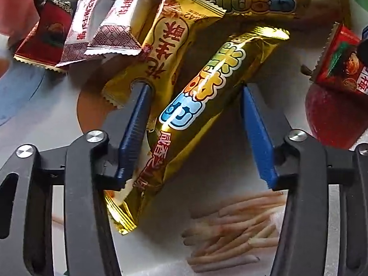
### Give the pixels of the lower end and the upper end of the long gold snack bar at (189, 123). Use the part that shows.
(107, 222) and (263, 15)

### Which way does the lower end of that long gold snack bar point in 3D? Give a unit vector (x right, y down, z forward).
[-0.59, 0.80, -0.09]

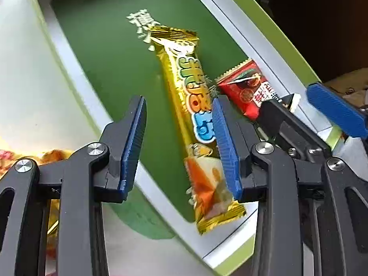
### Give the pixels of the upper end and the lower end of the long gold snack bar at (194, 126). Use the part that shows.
(170, 21) and (218, 229)

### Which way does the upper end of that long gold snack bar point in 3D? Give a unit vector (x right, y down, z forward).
[-0.20, -0.97, 0.14]

